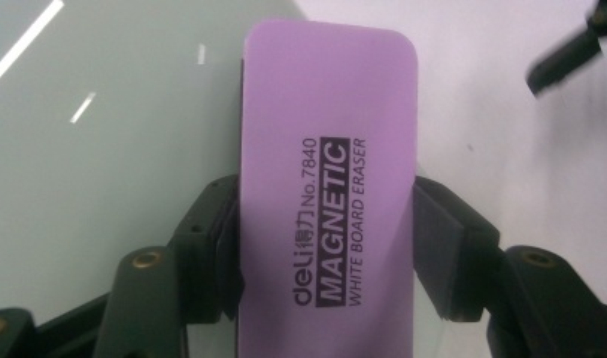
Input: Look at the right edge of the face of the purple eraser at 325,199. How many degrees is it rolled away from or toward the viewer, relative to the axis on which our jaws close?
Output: 8° away
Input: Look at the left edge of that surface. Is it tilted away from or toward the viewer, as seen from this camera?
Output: toward
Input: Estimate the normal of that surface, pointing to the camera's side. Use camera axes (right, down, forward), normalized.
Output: x=0.17, y=-0.02, z=-0.99
